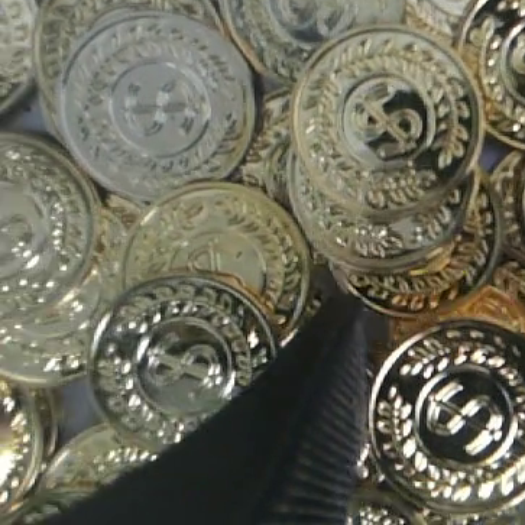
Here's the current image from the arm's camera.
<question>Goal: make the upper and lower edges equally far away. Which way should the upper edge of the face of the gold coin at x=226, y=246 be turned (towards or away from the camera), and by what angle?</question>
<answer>turn it away from the camera by 7°</answer>
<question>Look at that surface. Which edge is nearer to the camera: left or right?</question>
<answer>right</answer>
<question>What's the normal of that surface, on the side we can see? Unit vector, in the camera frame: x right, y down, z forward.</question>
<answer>x=-0.20, y=0.15, z=-0.97</answer>
